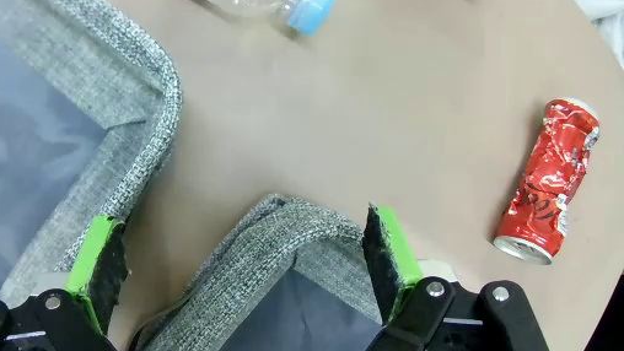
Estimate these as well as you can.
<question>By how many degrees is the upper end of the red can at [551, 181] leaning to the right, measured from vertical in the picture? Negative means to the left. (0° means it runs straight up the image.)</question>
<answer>21</answer>
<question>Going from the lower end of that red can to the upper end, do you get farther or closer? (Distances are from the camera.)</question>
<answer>Farther</answer>
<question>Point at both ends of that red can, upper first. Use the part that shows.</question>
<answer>[577, 100] and [517, 258]</answer>
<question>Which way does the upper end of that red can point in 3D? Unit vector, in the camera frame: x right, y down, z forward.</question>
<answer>(0.50, -0.86, 0.10)</answer>
